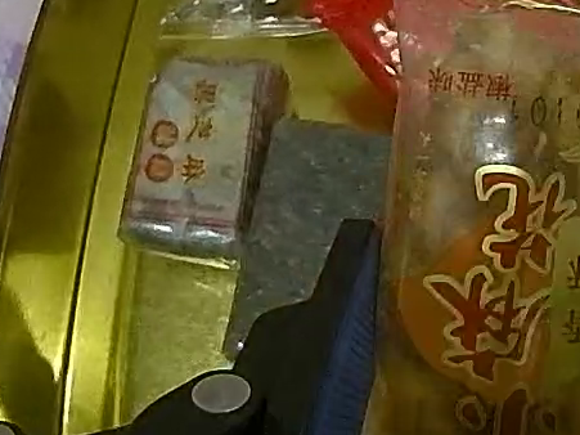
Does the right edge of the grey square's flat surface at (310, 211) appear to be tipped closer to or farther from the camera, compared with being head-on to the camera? closer to the camera
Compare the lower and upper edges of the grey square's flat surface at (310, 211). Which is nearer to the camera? the lower edge
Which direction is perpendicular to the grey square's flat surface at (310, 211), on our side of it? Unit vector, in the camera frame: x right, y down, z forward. [-0.20, -0.34, -0.92]
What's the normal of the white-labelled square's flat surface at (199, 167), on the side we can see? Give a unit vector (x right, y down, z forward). [-0.15, -0.26, -0.95]
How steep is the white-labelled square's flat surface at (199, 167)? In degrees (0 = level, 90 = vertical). 3°
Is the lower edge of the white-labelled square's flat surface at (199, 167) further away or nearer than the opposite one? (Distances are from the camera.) nearer
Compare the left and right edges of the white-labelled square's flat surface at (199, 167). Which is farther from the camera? the left edge
